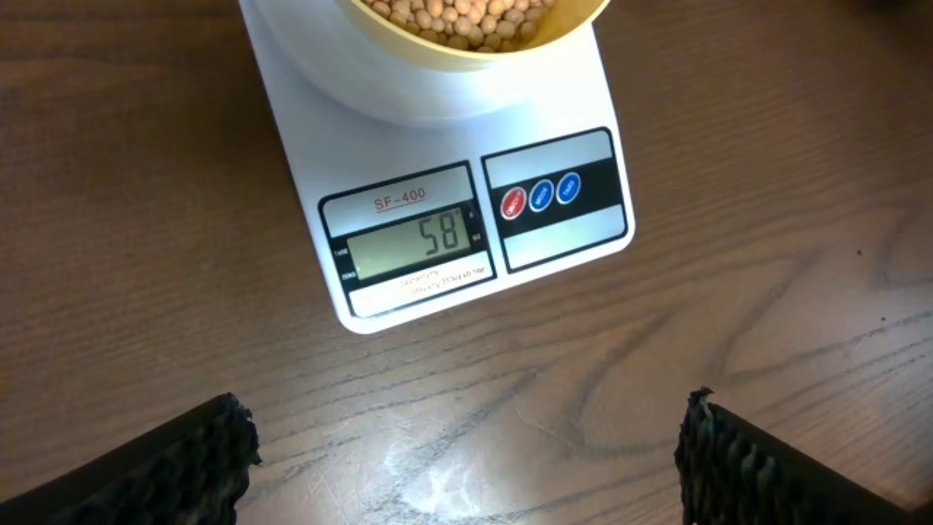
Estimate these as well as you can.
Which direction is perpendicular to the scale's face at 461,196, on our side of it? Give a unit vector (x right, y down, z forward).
[0.27, 0.11, -0.96]
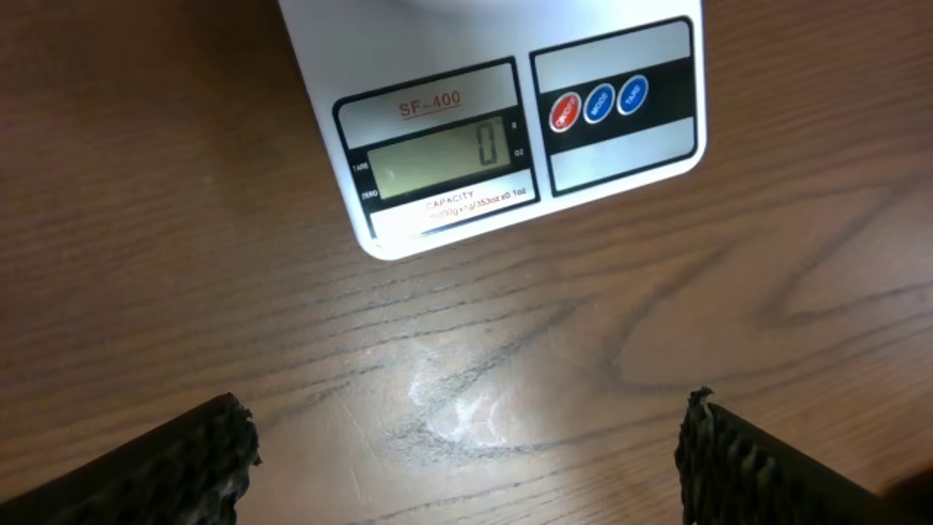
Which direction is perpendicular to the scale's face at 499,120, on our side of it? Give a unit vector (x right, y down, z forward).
[0.22, 0.31, -0.92]
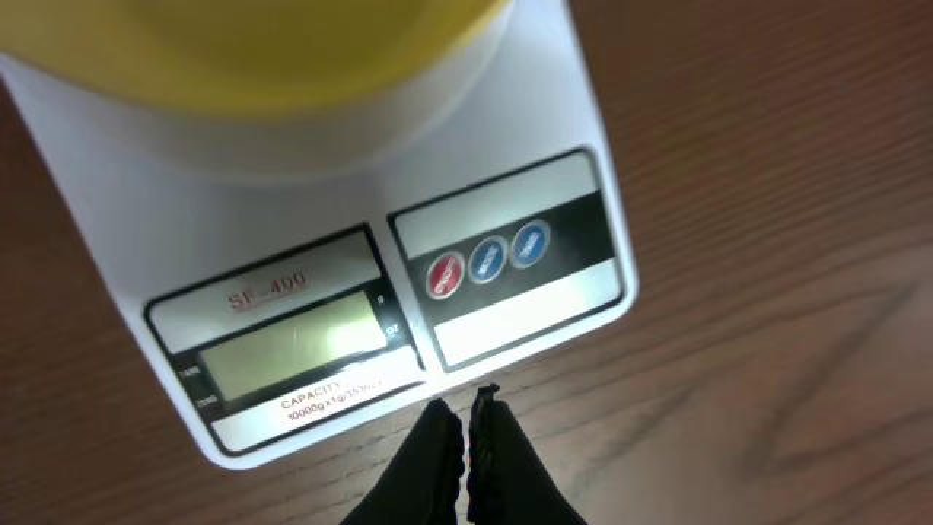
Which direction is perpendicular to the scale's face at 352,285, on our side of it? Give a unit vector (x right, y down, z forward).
[0.20, 0.20, -0.96]
